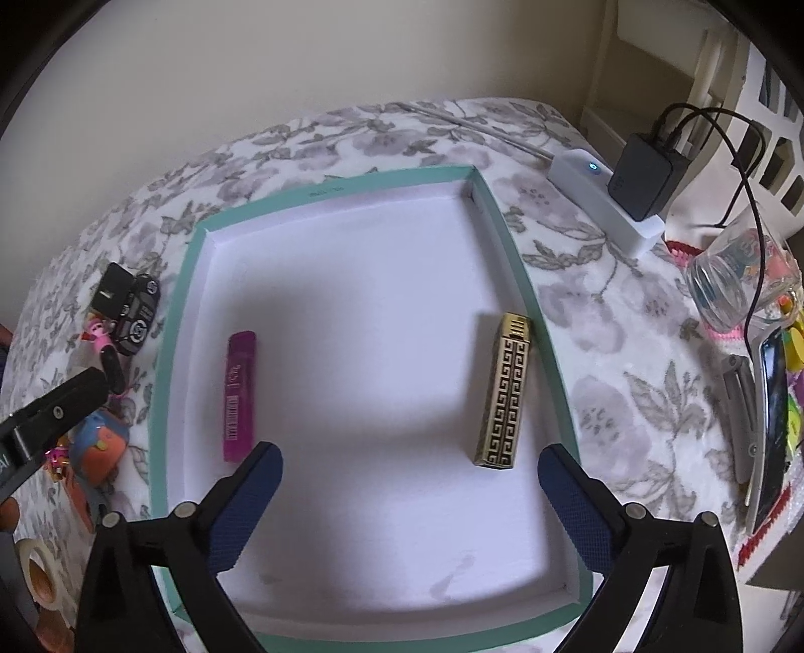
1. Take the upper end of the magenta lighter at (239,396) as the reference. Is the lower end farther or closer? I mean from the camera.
Closer.
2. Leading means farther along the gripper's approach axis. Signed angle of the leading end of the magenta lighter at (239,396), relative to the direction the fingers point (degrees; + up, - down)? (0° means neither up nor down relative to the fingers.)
53
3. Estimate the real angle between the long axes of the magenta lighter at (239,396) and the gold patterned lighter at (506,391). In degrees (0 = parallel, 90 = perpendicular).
22 degrees.
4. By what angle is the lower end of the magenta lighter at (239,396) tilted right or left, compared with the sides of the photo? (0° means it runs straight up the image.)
Left by 2 degrees.
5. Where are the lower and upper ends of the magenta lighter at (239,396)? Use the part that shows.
(239,463) and (243,329)
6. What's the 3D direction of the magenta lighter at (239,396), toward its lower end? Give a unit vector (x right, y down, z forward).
x=0.13, y=0.88, z=-0.46
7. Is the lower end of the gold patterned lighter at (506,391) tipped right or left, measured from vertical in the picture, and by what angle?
Left by 8 degrees.
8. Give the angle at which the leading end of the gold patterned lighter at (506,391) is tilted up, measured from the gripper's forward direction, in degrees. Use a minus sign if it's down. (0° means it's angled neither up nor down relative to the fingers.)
54
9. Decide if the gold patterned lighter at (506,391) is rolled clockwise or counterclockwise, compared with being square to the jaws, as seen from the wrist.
Clockwise.
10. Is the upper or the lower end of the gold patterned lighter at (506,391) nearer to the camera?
Lower.
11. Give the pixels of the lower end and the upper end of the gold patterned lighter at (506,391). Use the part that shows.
(492,468) and (515,313)
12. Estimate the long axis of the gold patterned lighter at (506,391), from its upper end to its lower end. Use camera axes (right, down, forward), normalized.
x=-0.25, y=0.87, z=-0.43
